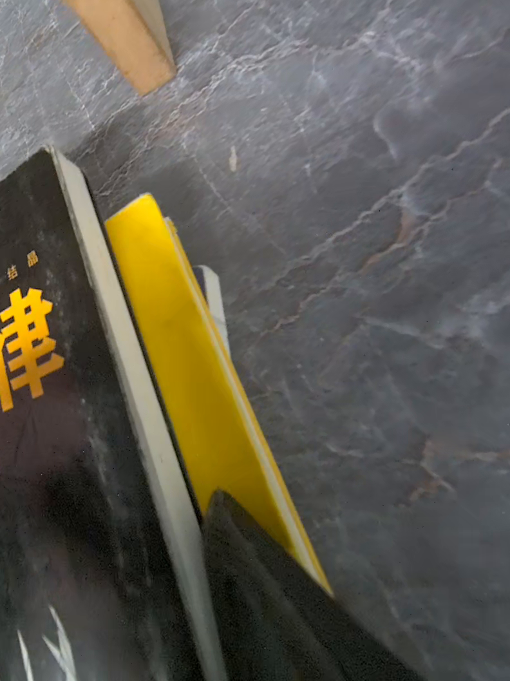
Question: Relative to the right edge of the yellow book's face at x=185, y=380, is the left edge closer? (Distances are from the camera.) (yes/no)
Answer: no

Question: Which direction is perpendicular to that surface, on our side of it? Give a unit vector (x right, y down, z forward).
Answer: x=-0.15, y=-0.10, z=-0.98

